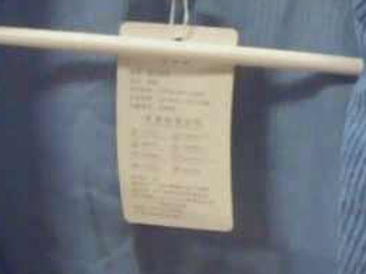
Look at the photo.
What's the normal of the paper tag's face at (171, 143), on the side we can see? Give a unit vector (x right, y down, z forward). [-0.19, 0.26, -0.95]
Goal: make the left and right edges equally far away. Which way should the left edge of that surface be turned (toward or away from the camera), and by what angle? Turn it toward the camera by 13 degrees.
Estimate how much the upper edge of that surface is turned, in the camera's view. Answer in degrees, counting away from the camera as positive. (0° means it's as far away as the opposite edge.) -16
